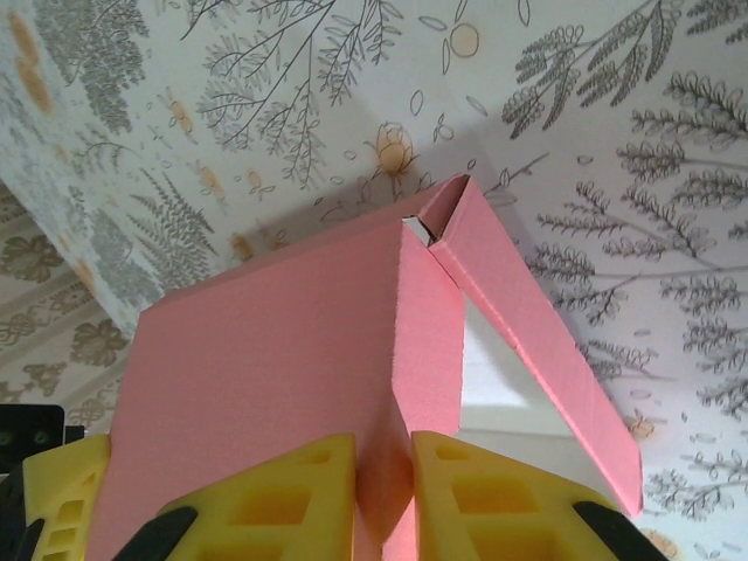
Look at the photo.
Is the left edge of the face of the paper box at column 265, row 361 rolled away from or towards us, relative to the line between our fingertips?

Away

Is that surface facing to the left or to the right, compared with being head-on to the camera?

Left

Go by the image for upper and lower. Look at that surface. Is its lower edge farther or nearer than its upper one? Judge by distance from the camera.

Nearer

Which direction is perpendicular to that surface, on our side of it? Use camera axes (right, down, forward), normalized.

[-0.69, -0.27, -0.67]

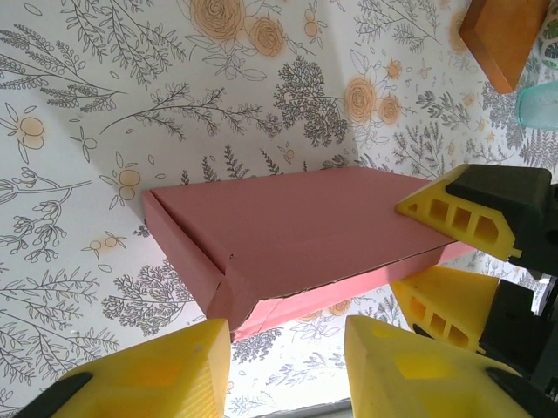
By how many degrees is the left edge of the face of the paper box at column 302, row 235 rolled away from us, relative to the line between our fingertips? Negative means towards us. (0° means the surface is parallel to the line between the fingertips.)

-3

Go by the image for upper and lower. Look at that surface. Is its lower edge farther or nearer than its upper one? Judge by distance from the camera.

Nearer

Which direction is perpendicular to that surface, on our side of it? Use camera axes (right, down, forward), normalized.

[0.04, -0.94, -0.34]

